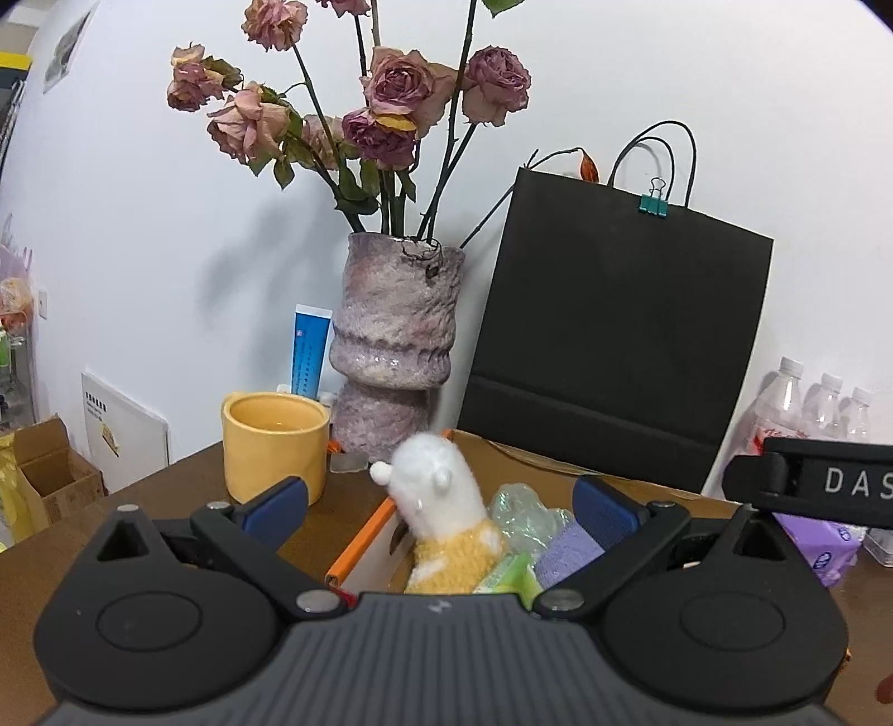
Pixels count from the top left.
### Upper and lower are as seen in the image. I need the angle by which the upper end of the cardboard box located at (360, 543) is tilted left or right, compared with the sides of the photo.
38 degrees right

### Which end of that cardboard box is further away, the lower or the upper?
the upper end

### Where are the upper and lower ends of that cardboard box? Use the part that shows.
(393, 500) and (327, 585)

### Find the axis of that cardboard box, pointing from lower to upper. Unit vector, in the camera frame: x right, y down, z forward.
(0.24, -0.17, 0.96)

